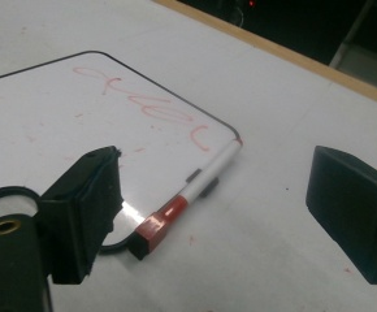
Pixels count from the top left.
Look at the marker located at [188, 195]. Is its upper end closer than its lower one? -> No
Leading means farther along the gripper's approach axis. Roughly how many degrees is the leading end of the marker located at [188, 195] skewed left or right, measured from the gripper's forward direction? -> 33 degrees right
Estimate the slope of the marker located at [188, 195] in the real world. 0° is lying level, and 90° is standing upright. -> 4 degrees
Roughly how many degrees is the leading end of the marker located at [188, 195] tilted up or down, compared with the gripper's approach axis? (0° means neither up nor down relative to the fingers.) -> 15 degrees up
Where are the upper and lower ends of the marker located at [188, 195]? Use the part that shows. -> [240, 140] and [132, 252]
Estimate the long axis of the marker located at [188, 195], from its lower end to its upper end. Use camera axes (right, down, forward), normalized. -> (0.54, -0.46, 0.71)
